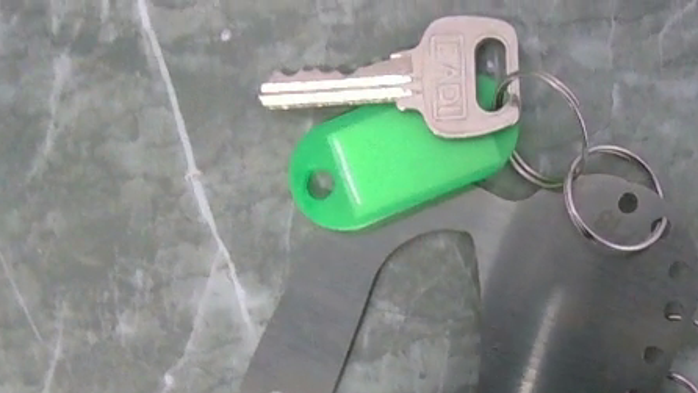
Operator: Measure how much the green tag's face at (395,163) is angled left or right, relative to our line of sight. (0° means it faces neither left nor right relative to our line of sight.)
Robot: 14° left
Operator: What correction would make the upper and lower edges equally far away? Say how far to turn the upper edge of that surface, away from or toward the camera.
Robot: Turn it 12° toward the camera
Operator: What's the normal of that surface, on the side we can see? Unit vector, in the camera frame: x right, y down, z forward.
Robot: x=-0.30, y=-0.16, z=-0.94
